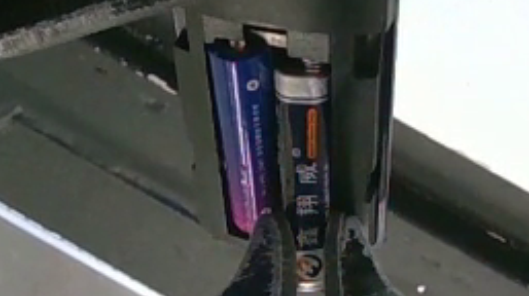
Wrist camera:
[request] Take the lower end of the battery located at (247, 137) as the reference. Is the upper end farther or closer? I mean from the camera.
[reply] Closer.
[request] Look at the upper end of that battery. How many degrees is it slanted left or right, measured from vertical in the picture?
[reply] Left by 5 degrees.
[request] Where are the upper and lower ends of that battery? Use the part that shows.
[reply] (238, 40) and (256, 234)
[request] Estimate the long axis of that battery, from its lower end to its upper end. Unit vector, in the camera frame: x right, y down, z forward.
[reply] (-0.06, -0.79, -0.60)
